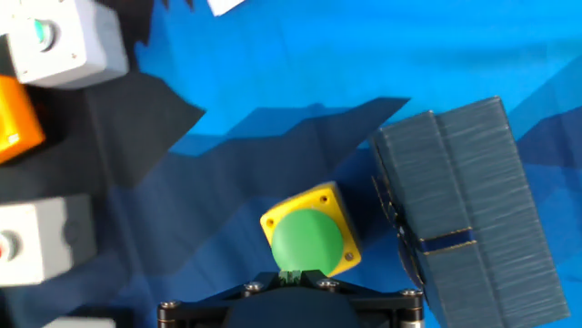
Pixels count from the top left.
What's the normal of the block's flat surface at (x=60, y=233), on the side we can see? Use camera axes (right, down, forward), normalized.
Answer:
x=0.96, y=-0.12, z=-0.26
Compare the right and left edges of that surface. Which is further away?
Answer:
Right.
